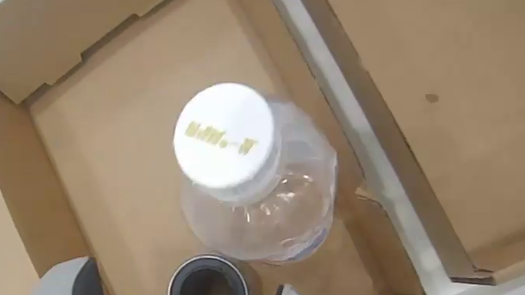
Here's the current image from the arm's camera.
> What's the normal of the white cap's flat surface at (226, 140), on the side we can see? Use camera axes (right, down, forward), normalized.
x=-0.11, y=-0.30, z=-0.95
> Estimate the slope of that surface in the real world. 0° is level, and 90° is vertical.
1 degree.
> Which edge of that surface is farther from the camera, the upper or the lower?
The upper edge.
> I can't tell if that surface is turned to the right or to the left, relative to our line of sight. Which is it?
To the left.
